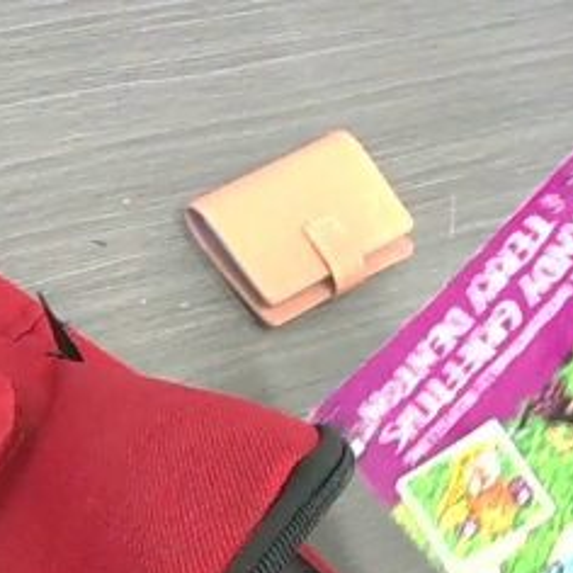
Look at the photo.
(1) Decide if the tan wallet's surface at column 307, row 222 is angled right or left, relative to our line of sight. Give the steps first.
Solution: Normal (right, down, forward): [0.27, -0.52, -0.81]
Result: Right.
